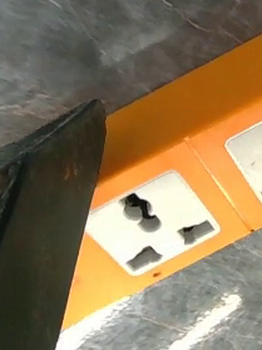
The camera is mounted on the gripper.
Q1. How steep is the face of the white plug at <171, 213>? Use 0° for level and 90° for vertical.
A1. 2 degrees

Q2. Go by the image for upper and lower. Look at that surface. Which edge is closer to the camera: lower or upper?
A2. upper

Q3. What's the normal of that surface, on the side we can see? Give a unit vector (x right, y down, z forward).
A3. (0.02, 0.68, -0.73)

